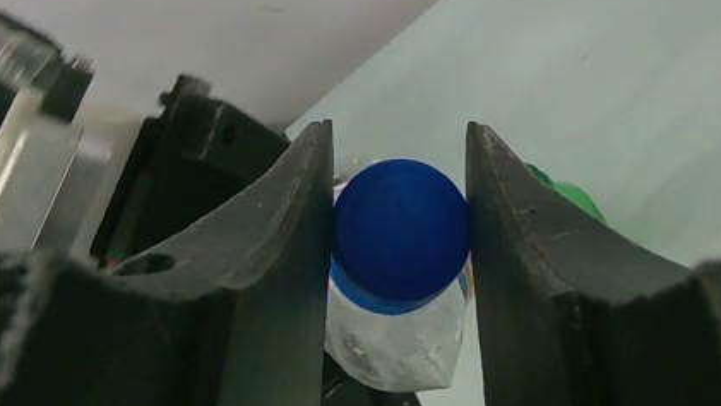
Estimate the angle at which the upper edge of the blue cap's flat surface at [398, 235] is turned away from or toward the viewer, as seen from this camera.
away by 11 degrees

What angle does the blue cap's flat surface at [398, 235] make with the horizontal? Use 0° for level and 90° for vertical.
43 degrees

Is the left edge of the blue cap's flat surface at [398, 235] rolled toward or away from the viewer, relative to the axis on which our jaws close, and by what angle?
toward by 8 degrees

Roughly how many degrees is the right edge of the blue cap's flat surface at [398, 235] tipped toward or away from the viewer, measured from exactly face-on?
away by 6 degrees

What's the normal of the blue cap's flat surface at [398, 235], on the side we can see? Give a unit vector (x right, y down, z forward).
x=0.06, y=-0.24, z=-0.97

